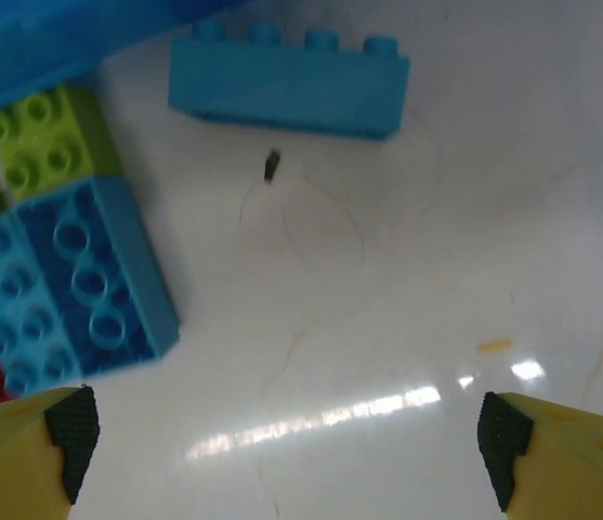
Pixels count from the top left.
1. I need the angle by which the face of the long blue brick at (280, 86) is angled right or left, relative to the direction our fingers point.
7 degrees left
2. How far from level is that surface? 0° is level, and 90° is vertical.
1 degree
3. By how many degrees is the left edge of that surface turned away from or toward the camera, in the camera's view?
8 degrees away from the camera
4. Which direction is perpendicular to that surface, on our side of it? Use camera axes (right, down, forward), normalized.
x=-0.09, y=0.22, z=-0.97
